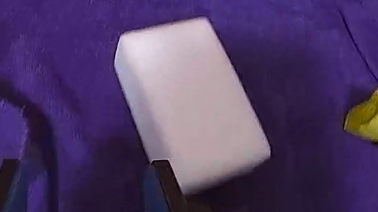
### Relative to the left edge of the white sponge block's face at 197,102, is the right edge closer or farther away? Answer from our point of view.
farther away

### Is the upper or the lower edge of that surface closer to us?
the lower edge

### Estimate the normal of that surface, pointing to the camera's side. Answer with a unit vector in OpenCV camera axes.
(0.29, -0.43, -0.86)

